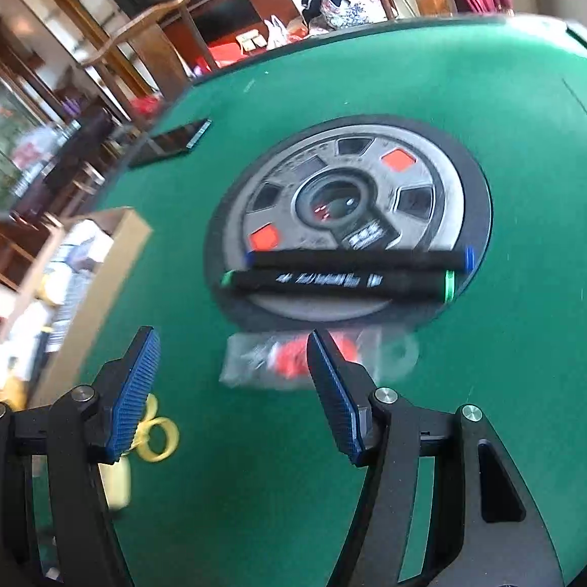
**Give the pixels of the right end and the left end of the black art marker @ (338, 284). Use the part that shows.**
(454, 286) and (221, 279)

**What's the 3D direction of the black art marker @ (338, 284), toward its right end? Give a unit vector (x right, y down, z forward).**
x=0.90, y=0.05, z=-0.44

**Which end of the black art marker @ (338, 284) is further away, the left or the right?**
The left end

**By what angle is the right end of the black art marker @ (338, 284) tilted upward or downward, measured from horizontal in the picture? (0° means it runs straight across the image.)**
2 degrees downward

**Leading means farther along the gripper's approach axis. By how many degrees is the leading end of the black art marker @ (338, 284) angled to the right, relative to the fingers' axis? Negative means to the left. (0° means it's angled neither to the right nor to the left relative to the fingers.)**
-53

